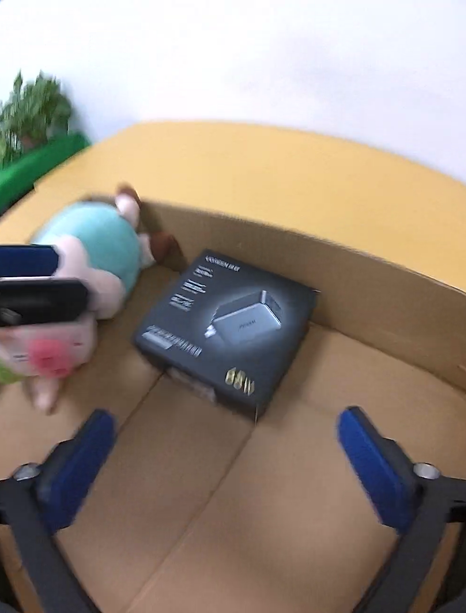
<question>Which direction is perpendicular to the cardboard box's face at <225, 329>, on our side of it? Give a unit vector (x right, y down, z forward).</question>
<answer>(-0.05, -0.57, -0.82)</answer>
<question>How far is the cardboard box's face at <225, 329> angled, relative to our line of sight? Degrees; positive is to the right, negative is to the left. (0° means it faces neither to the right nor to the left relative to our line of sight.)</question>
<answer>-5</answer>
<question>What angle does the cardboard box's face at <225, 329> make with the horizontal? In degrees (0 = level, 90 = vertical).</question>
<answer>4 degrees.</answer>
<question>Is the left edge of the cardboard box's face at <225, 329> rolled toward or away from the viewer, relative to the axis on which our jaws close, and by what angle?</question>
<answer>5 degrees away from the viewer.</answer>
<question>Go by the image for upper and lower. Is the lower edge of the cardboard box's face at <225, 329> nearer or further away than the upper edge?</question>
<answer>Nearer.</answer>
